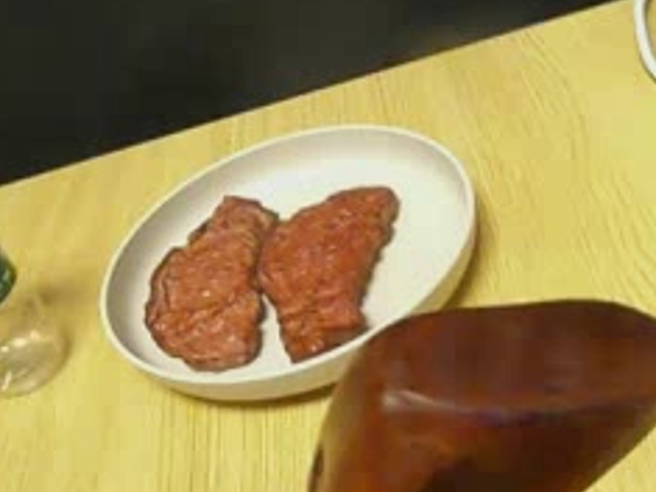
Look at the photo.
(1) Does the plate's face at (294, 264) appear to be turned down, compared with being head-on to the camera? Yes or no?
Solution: No
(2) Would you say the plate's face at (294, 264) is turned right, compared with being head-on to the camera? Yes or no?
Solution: No
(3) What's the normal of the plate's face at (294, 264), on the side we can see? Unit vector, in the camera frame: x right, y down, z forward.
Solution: x=-0.34, y=-0.69, z=-0.63
